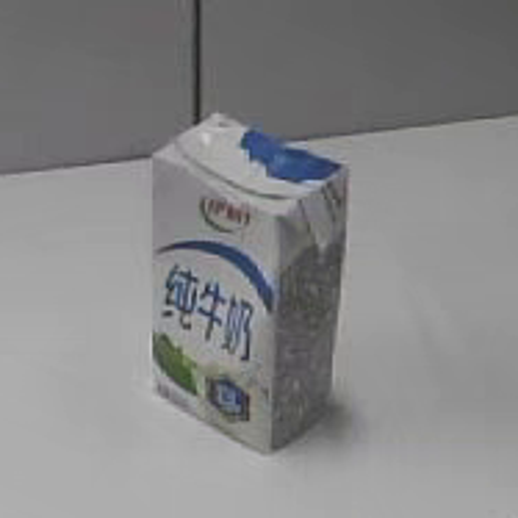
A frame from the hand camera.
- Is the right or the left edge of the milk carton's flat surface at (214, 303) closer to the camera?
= the right edge
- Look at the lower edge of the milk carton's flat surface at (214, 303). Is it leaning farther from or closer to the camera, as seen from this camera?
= farther from the camera
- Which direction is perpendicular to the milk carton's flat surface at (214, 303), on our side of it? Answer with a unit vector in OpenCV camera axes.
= x=-0.68, y=0.36, z=-0.64
